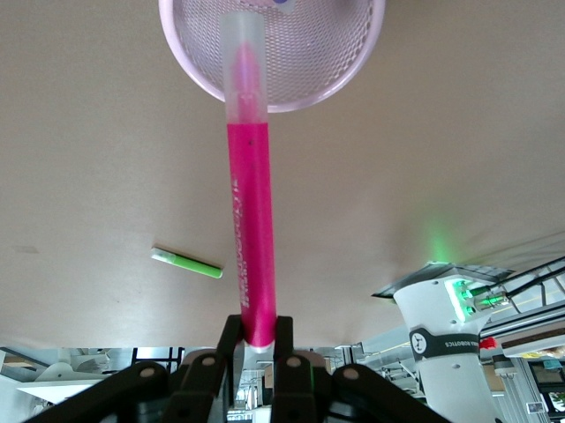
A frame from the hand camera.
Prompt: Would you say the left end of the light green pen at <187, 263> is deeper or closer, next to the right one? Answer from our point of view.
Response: Closer

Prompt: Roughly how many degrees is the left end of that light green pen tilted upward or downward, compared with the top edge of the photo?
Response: Upward by 17 deg

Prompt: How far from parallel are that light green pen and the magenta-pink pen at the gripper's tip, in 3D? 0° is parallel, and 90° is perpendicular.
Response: 56 deg

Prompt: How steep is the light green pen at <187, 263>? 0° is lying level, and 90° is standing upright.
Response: 0 deg

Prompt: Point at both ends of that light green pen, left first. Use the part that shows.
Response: <150, 252> and <222, 274>

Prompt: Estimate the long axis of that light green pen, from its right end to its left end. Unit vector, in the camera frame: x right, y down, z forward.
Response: [-0.68, -0.36, -0.63]

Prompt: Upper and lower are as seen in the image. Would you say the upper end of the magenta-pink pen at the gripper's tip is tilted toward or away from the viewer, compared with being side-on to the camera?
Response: Toward the viewer

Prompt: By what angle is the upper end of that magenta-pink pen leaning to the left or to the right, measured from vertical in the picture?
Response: To the left by 3 deg

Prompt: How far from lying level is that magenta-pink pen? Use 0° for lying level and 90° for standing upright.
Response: 39 deg

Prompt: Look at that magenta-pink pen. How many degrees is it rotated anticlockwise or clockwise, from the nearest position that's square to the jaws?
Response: Anticlockwise by 1 deg

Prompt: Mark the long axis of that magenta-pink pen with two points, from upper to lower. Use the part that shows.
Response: <241, 11> and <260, 350>

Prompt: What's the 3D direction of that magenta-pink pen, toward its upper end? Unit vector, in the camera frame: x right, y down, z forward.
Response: [-0.02, -0.94, -0.33]

